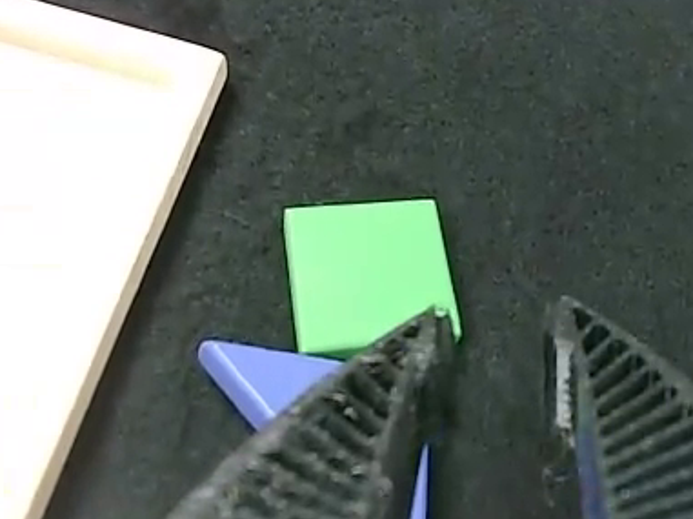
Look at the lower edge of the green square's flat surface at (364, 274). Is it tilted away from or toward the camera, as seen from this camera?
toward
